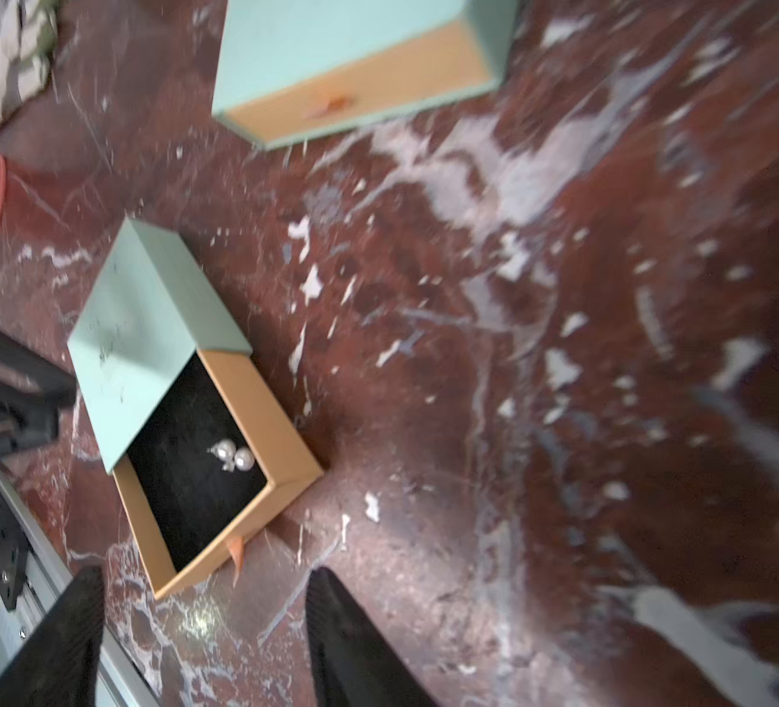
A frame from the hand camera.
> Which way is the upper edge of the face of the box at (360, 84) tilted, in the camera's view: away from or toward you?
toward
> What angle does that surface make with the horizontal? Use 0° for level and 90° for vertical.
89°
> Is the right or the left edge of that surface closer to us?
right
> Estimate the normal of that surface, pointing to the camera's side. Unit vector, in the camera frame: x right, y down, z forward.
(-0.16, 0.99, 0.01)
